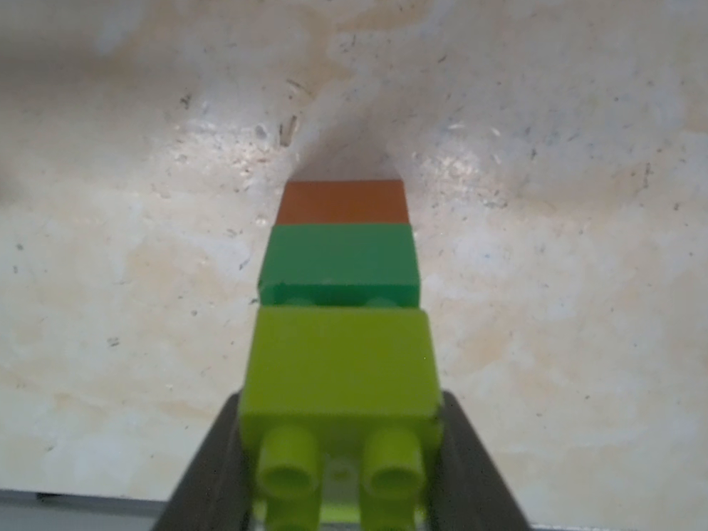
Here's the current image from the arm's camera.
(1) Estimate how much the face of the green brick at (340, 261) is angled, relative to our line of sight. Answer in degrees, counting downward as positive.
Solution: -50
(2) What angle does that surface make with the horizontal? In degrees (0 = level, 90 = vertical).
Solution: 89 deg.
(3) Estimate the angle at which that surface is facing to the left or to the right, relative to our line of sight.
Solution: 2 deg to the left.
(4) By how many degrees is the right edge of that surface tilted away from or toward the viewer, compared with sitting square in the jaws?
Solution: 1 deg toward the viewer.
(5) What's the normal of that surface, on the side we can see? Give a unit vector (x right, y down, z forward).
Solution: [0.00, -0.76, -0.64]
